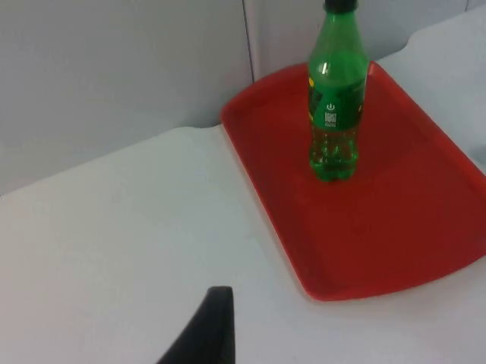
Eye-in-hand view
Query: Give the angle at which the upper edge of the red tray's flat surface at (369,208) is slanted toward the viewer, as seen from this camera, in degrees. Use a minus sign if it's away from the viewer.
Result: -38
